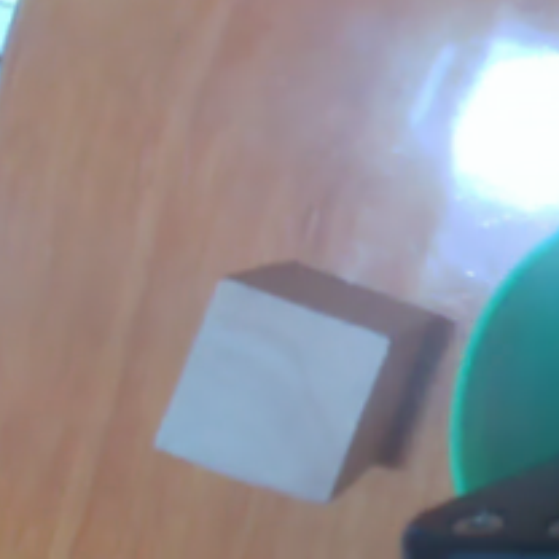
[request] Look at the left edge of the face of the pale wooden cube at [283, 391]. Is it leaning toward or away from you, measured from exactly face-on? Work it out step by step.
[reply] Normal (right, down, forward): (-0.31, 0.08, -0.95)
Result: Away from me.
